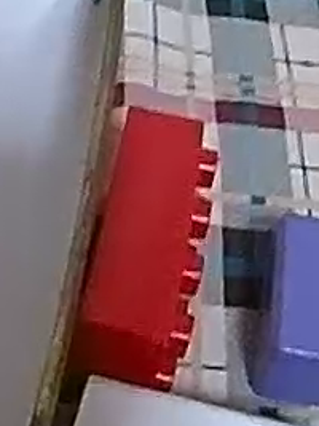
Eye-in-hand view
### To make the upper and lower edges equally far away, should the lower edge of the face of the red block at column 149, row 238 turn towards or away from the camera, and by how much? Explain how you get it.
Normal (right, down, forward): [0.21, -0.63, -0.75]
Result: turn it away from the camera by 39°

